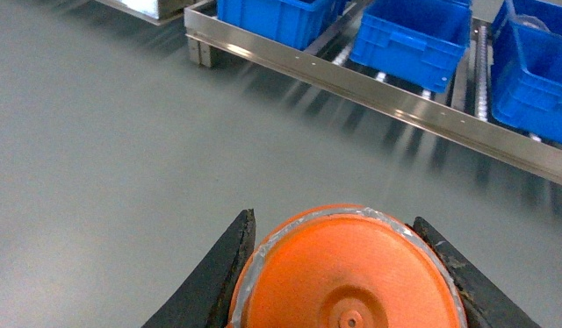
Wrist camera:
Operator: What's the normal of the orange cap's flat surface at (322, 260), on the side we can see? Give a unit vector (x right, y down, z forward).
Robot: x=-0.04, y=-0.45, z=-0.89
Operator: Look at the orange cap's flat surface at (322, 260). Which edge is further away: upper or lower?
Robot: upper
